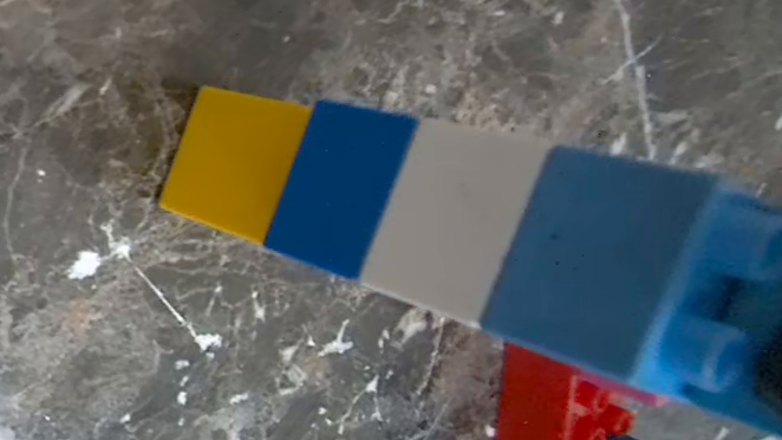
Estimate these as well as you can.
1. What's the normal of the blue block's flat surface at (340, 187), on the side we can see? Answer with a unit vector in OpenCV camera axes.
x=-0.50, y=-0.17, z=-0.85
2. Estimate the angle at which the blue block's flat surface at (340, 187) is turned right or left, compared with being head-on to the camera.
33 degrees left.
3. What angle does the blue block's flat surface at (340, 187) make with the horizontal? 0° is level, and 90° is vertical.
86 degrees.
